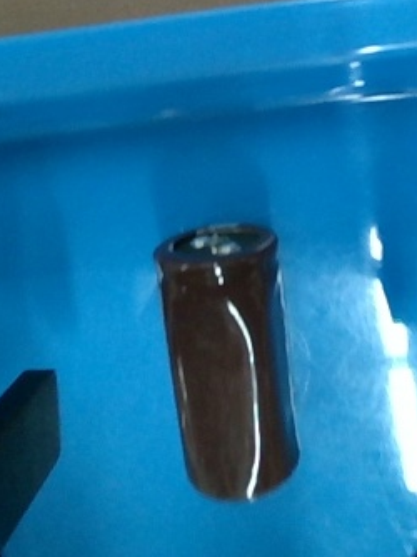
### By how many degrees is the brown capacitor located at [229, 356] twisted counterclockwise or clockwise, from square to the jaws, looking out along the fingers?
CCW by 2 degrees

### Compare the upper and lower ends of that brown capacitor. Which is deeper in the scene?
lower

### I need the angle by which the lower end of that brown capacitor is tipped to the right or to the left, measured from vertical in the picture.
right by 5 degrees

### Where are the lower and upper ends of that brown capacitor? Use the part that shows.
[241, 502] and [218, 224]

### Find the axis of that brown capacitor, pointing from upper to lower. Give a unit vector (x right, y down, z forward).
(0.09, 0.94, 0.32)

